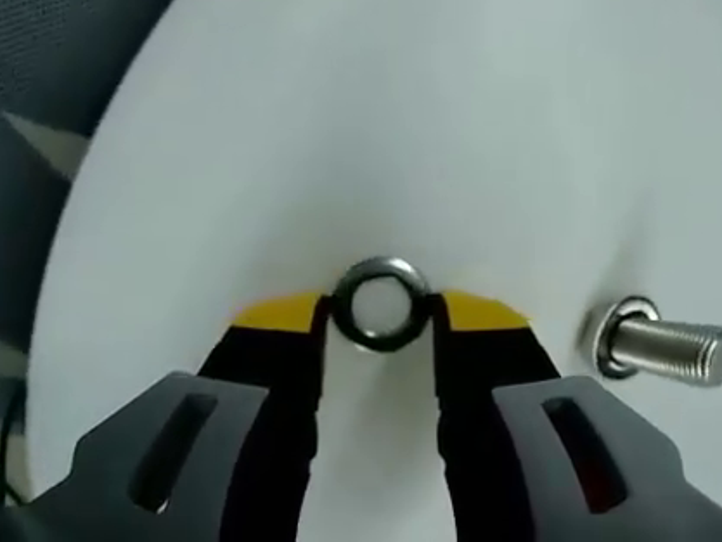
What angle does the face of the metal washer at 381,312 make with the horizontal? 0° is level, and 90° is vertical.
1°.
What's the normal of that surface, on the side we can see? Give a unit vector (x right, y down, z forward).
x=-0.04, y=0.02, z=-1.00
